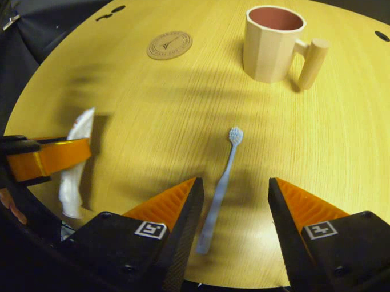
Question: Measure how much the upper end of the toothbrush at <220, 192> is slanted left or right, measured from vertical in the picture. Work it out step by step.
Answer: Ends: upper <240, 127>; lower <199, 254>
Result: 18° right

